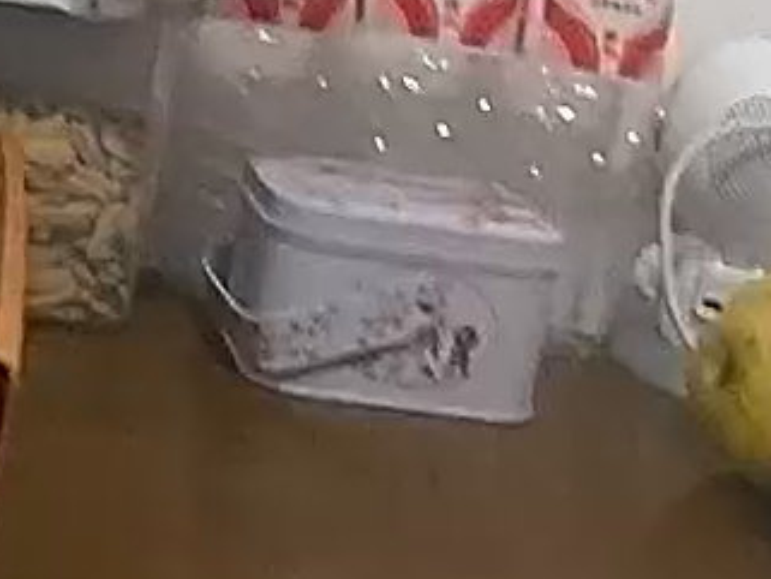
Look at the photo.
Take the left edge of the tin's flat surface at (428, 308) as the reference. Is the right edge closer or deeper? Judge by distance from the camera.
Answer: Deeper
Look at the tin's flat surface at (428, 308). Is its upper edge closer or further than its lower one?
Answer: Closer
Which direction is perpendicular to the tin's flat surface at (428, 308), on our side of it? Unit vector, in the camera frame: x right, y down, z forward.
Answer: [0.27, 0.25, -0.93]
